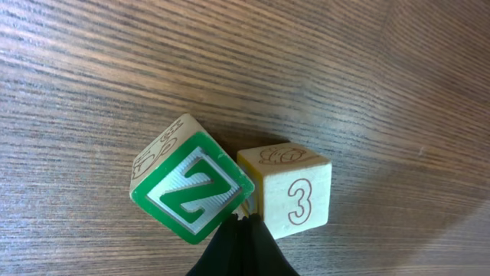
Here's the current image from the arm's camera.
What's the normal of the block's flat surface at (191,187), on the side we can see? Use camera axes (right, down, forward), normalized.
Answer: [0.27, 0.27, -0.93]
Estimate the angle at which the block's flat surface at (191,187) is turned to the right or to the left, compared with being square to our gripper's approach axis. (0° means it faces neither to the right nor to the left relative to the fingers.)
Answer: 16° right
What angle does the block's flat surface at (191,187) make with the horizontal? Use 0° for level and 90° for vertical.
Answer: 5°
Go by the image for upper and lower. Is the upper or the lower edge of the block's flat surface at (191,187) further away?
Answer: lower
